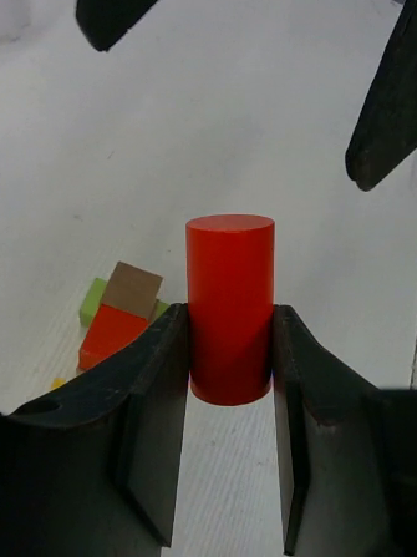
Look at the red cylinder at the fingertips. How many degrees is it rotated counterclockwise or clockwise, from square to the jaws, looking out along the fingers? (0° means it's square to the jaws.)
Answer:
2° counterclockwise
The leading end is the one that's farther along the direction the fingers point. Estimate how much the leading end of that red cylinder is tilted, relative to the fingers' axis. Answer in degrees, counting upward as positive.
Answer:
58
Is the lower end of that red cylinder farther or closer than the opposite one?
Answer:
Farther
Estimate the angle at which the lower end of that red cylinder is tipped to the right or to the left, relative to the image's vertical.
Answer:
2° to the right
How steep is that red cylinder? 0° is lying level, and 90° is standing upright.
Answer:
44°
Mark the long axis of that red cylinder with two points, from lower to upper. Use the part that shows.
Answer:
<233, 404> and <226, 214>
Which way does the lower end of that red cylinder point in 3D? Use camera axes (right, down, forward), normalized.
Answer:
x=0.04, y=0.95, z=0.31
